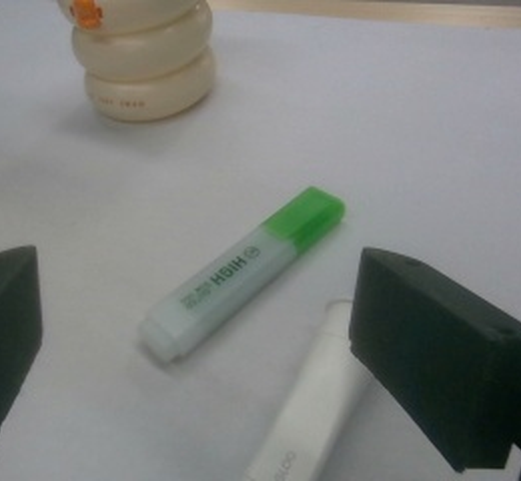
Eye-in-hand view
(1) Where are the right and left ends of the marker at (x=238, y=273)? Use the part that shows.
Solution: (x=333, y=194) and (x=148, y=347)
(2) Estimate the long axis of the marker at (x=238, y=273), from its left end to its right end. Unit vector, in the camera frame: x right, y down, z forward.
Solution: x=0.66, y=-0.54, z=0.52
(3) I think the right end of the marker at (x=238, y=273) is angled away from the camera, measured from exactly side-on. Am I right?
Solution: yes
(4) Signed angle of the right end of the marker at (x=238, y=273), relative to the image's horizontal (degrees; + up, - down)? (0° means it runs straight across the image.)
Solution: 40
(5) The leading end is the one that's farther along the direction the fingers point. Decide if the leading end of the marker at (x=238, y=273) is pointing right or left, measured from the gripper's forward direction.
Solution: right
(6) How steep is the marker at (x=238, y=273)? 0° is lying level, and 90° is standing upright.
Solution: 0 degrees
